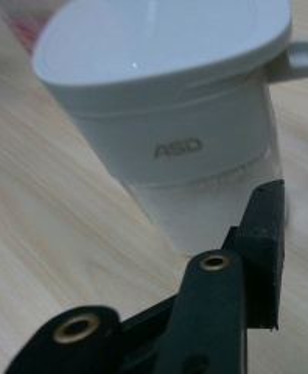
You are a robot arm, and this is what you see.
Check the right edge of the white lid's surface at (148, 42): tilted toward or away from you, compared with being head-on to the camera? toward me
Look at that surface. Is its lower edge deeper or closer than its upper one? closer
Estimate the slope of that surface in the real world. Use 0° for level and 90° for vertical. 1°
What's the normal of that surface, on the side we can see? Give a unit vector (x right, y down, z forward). [-0.35, -0.62, -0.70]
